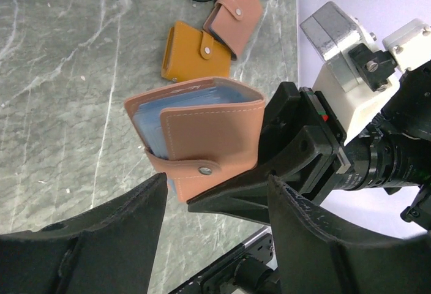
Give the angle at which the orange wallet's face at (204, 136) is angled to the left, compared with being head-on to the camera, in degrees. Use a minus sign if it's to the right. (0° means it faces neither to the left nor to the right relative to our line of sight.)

-3

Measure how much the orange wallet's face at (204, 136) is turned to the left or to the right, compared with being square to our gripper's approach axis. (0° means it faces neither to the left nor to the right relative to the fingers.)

To the right by 6°

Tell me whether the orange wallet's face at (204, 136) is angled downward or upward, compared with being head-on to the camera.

Downward

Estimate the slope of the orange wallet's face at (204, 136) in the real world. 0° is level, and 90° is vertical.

48°

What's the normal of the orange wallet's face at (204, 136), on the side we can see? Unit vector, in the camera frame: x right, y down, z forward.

(0.07, 0.73, -0.68)

